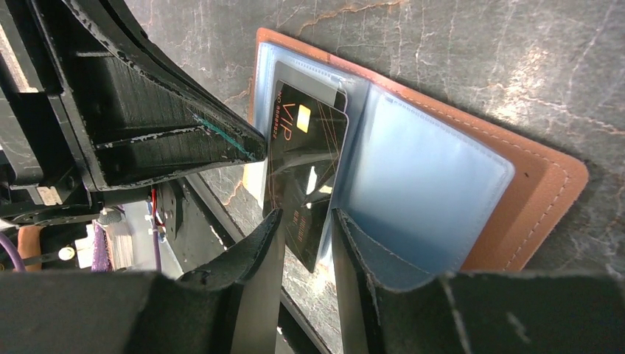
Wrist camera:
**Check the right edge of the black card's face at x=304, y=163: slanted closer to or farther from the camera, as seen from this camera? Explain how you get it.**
Normal (right, down, forward): (-0.75, 0.15, -0.64)
Result: Closer.

